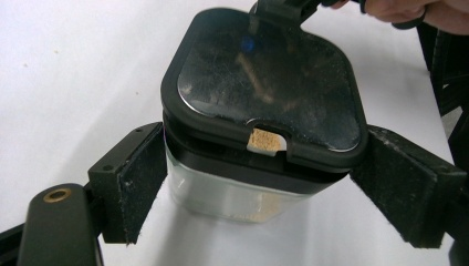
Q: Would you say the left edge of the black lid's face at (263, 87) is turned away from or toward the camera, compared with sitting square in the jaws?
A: toward
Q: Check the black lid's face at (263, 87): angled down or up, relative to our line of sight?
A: up
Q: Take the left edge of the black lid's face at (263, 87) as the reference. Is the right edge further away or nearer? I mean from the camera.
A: further away
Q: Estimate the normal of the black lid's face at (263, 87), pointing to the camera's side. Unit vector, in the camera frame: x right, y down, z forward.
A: x=0.21, y=-0.50, z=-0.84
